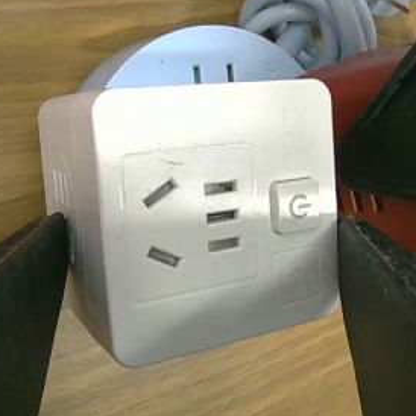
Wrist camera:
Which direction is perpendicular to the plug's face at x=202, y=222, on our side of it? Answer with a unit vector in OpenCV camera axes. [0.40, 0.11, -0.91]
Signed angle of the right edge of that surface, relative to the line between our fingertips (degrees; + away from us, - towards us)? 25
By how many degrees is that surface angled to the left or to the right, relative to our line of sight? 23 degrees right
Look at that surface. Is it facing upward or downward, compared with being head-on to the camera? down
